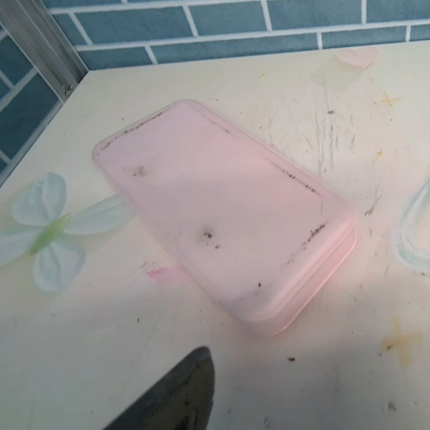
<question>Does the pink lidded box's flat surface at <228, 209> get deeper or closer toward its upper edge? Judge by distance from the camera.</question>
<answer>deeper</answer>
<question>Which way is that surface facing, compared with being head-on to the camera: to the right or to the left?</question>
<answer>to the left</answer>
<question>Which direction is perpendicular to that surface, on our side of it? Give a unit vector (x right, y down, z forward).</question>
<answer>(-0.32, -0.61, -0.72)</answer>
